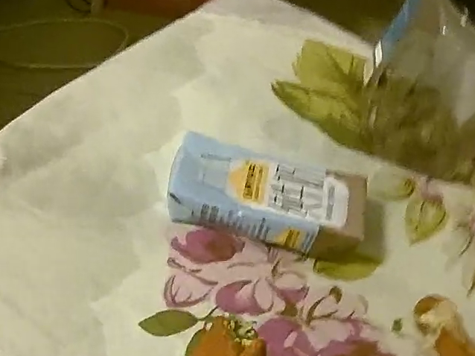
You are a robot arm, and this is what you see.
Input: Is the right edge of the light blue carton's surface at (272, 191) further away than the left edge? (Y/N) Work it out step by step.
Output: Normal (right, down, forward): [0.14, -0.52, -0.84]
Result: Y
